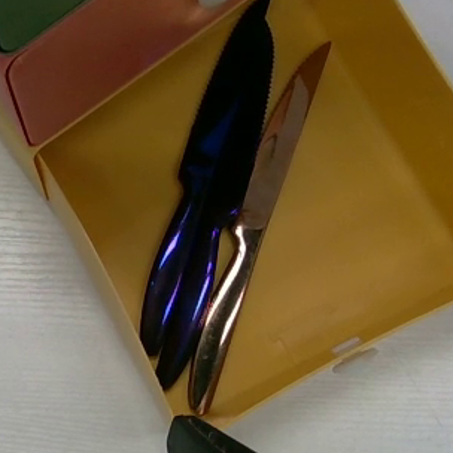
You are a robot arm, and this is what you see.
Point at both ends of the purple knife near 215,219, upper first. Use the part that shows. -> 277,20 and 163,387
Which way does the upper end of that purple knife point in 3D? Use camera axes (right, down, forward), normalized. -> (0.25, -0.91, 0.32)
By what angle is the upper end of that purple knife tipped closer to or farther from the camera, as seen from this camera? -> 21 degrees farther from the camera
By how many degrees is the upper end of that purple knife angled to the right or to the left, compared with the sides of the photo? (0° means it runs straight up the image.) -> 17 degrees to the right
